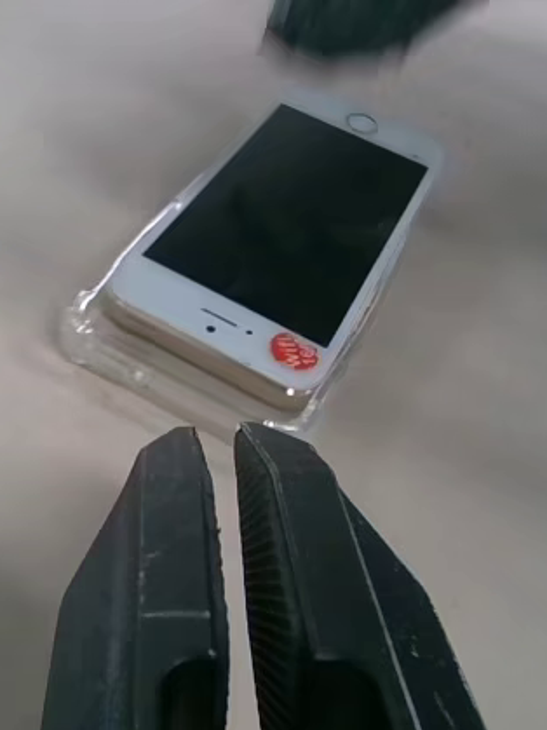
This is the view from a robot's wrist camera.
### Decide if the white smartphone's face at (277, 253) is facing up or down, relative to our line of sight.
up

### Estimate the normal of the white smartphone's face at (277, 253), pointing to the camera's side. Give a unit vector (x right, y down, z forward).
(0.31, -0.63, -0.71)

